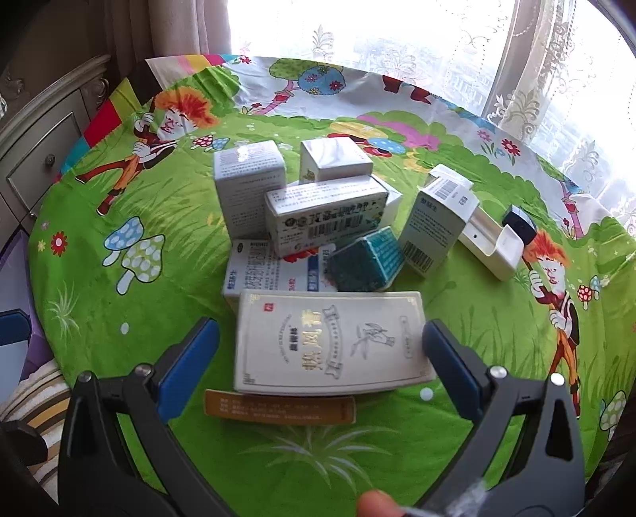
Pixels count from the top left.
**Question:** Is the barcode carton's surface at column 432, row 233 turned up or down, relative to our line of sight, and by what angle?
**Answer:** Down by 30 deg

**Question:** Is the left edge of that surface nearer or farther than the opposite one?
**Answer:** Farther

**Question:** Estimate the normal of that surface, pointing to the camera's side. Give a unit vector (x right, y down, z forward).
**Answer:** x=-0.71, y=0.52, z=-0.47

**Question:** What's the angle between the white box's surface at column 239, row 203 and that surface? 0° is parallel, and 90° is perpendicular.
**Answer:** 64 deg

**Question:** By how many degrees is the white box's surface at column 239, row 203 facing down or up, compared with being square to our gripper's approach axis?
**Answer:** Down by 36 deg

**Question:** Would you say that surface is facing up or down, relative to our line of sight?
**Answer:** Down

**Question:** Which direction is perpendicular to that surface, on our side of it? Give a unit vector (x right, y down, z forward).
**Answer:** x=0.31, y=0.76, z=-0.57

